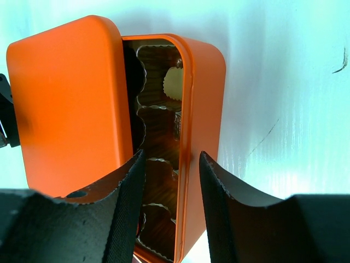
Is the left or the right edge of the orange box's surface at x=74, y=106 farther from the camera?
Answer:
the left edge
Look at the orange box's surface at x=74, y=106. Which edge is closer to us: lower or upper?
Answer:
the upper edge
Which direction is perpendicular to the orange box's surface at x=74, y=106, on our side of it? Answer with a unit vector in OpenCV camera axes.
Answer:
[-0.57, 0.21, -0.80]
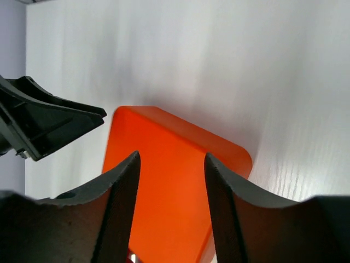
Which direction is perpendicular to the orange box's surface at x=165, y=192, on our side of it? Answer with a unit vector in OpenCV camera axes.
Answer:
[-0.61, 0.06, -0.79]
